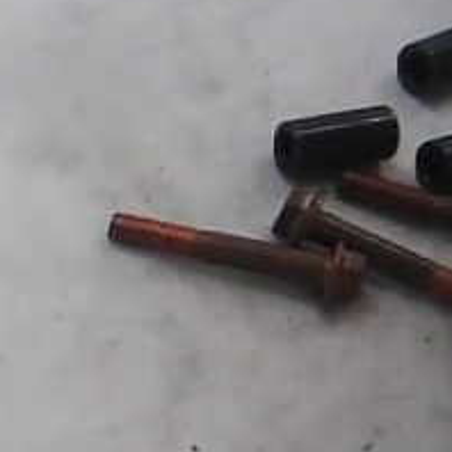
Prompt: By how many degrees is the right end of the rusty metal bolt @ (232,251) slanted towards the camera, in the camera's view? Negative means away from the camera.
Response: -1

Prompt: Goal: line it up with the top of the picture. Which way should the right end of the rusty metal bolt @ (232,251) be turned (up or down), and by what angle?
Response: Turn it 12° up

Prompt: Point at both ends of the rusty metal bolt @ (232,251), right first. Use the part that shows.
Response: (362,279) and (110,225)

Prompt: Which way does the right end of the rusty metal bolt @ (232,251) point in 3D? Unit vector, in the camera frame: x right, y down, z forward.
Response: [0.97, 0.23, 0.00]

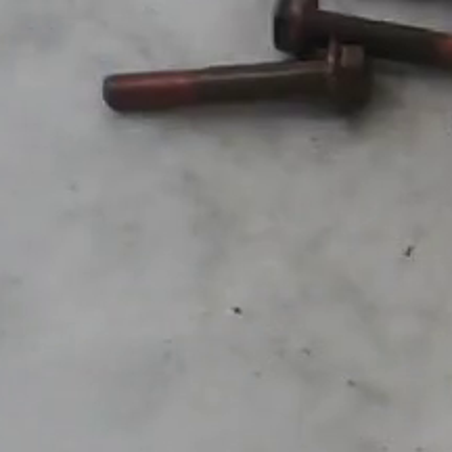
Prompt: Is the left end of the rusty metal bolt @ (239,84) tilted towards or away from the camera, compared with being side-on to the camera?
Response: Away from the camera

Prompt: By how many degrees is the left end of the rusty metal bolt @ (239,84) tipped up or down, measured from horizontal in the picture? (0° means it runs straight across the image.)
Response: 4° down

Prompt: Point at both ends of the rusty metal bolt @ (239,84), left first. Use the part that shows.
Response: (103,93) and (370,75)

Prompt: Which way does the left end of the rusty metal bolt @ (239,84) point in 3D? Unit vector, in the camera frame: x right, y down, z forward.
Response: [-0.96, 0.07, 0.27]

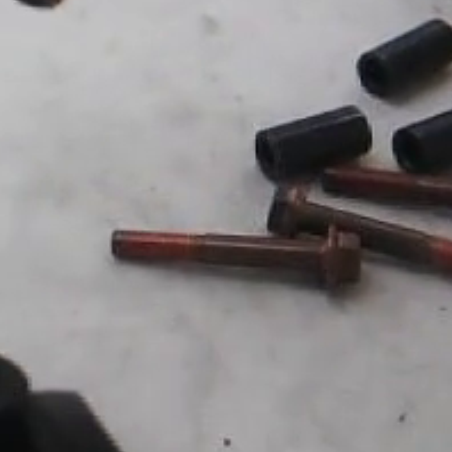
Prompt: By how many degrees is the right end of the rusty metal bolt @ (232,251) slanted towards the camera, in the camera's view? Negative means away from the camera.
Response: 4

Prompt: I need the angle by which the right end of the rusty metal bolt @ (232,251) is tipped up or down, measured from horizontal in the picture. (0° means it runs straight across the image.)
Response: 5° down

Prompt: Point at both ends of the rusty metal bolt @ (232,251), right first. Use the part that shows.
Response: (360,262) and (112,241)

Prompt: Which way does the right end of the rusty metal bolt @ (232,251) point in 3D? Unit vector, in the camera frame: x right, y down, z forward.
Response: [0.99, 0.07, -0.07]

